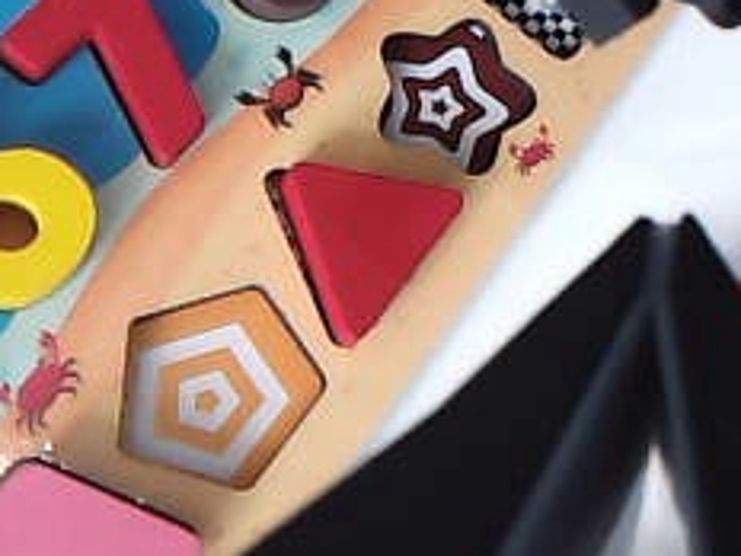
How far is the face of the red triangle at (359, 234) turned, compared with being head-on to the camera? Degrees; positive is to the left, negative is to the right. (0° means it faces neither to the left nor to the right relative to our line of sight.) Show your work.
Normal (right, down, forward): (0.32, -0.16, -0.93)
Result: -19
